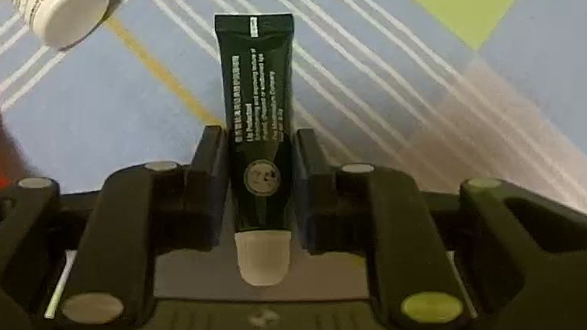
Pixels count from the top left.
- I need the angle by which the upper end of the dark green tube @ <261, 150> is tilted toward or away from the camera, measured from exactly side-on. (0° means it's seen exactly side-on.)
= Away by 2 degrees.
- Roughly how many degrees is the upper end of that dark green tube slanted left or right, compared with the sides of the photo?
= Left by 1 degree.
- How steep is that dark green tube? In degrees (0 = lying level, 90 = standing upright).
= 8 degrees.
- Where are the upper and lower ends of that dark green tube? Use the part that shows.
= <260, 13> and <263, 286>
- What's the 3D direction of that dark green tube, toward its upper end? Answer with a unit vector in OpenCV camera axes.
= x=-0.02, y=-1.00, z=0.01
